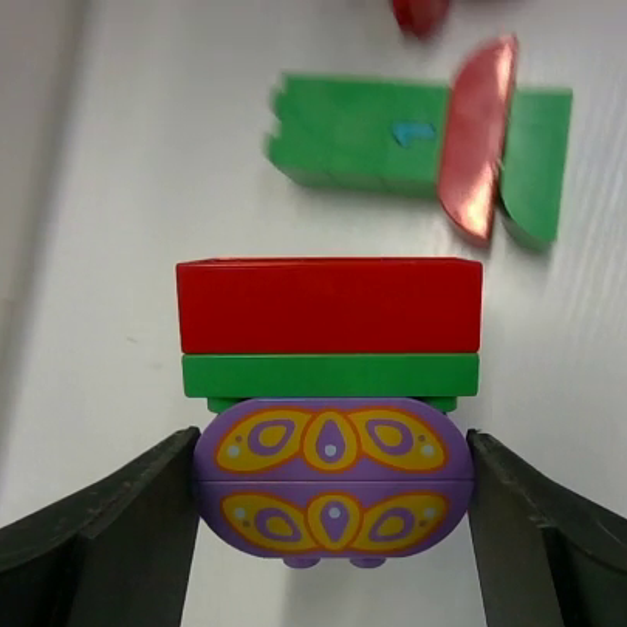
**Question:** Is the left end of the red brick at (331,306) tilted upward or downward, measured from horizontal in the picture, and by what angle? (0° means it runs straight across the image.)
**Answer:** 1° down.

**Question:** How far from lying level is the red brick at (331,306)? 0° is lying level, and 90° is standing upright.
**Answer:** 11°.

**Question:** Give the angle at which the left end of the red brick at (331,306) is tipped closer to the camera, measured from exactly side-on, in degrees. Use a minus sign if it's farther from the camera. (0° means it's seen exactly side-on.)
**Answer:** -4

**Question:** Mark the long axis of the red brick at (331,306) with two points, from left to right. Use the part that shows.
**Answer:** (178,309) and (481,304)

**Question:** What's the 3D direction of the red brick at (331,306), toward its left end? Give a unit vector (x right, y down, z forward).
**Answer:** [-1.00, 0.02, 0.09]

